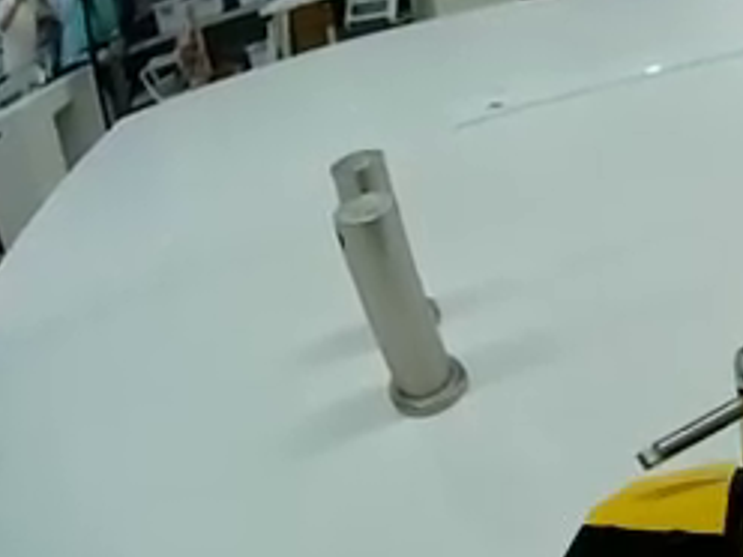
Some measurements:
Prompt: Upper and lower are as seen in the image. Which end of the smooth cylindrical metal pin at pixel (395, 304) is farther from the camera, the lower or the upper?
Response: lower

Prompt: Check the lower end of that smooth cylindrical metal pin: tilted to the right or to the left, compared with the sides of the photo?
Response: right

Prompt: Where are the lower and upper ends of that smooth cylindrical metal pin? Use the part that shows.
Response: (439, 411) and (360, 194)

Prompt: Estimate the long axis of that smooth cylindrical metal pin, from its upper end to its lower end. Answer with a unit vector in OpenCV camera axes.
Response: (0.31, 0.84, 0.46)

